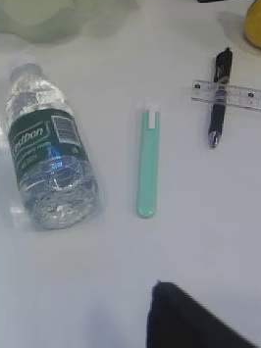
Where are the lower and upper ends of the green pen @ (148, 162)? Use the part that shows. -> (146, 218) and (151, 105)
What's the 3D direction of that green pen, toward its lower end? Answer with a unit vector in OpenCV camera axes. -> (-0.05, 0.77, -0.63)
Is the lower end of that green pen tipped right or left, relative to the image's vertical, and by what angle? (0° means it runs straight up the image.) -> left by 3°
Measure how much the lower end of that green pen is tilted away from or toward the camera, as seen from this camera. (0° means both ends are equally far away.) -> toward the camera by 41°
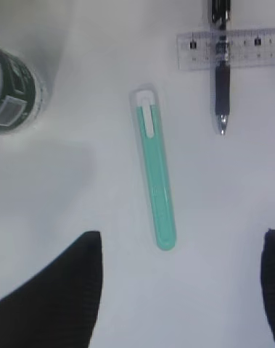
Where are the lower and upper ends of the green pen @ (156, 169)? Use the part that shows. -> (168, 250) and (144, 90)
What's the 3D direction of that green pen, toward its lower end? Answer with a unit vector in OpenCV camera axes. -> (0.15, 0.99, 0.03)
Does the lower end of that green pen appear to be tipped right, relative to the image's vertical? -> yes
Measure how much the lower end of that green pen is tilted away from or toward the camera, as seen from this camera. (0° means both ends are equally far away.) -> away from the camera by 2°
